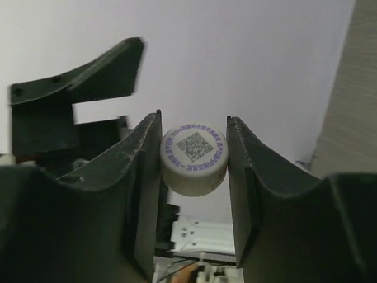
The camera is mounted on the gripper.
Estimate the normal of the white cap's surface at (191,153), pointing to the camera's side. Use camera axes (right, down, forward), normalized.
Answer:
[0.04, -0.61, -0.79]
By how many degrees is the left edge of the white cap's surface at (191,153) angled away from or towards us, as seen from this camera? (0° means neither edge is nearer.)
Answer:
towards us by 3 deg
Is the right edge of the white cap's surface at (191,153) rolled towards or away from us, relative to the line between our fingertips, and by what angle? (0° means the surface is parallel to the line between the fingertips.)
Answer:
away from us by 3 deg
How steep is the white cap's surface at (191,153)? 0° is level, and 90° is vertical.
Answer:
80 deg
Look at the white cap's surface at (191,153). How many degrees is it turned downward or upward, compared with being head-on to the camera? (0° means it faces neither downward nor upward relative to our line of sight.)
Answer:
upward by 36 deg
